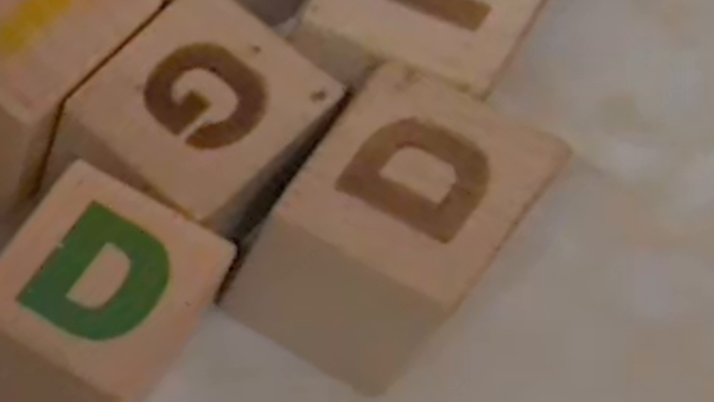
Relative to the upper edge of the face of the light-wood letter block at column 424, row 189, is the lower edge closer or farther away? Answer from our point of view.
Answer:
Closer.
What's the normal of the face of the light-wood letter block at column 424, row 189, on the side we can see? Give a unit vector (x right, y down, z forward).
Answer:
x=0.31, y=-0.50, z=-0.81
